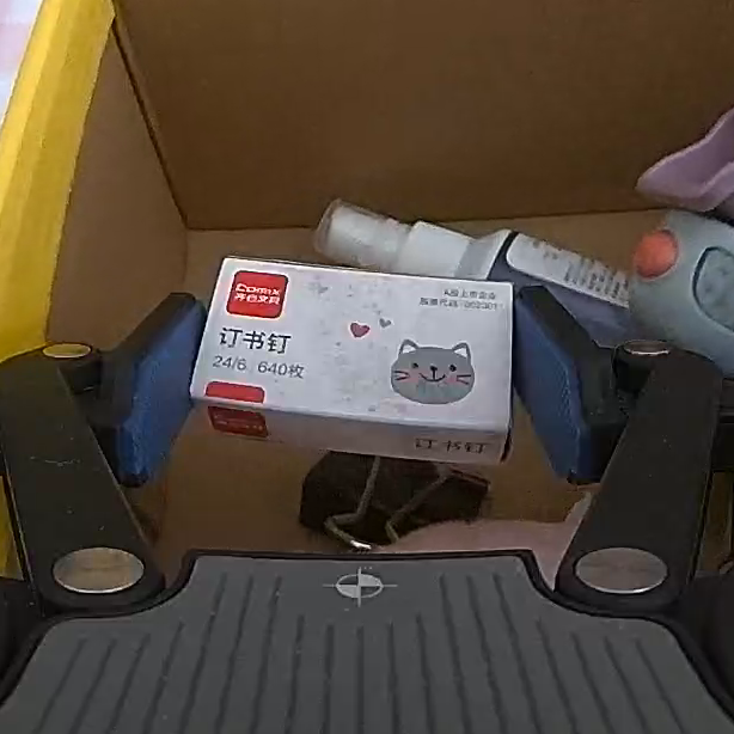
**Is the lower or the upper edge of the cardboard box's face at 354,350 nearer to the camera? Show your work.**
Normal (right, down, forward): (-0.03, -0.47, -0.88)
Result: lower

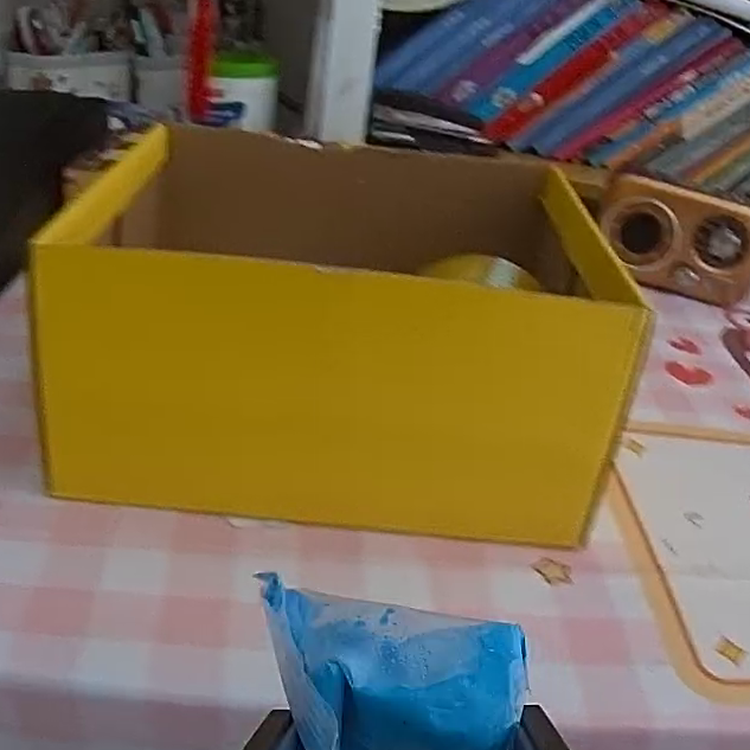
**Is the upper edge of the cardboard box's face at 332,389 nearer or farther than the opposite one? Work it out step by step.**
Normal (right, down, forward): (-0.01, 0.48, -0.88)
Result: nearer

